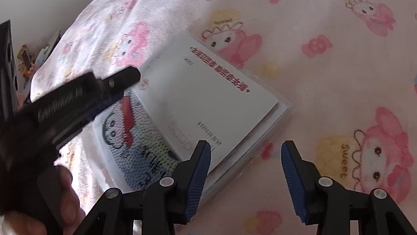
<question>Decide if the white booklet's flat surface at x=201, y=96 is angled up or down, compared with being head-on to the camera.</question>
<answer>Up.</answer>
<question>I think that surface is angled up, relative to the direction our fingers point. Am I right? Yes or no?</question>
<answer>Yes.</answer>
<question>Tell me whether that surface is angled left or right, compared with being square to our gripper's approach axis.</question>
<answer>Left.</answer>
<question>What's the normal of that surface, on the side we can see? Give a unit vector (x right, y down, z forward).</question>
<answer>[-0.36, -0.35, -0.87]</answer>
